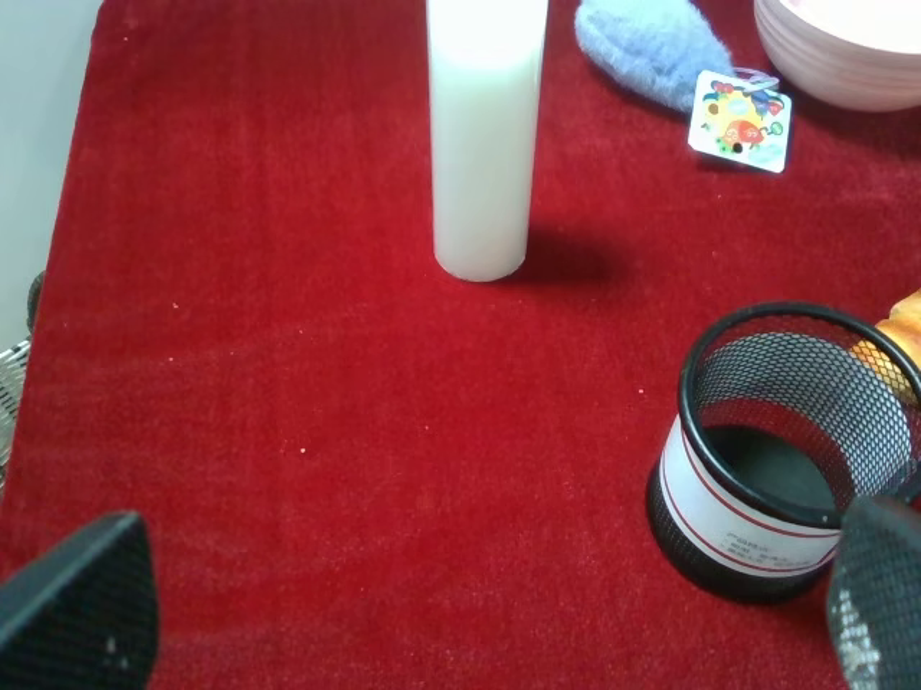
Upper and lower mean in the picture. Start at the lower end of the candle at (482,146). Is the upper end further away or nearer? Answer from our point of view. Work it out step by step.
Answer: Ends: upper (483,0); lower (480,281)
Axis, lower to upper (right, down, forward): [-0.01, -0.56, -0.83]
Result: Nearer
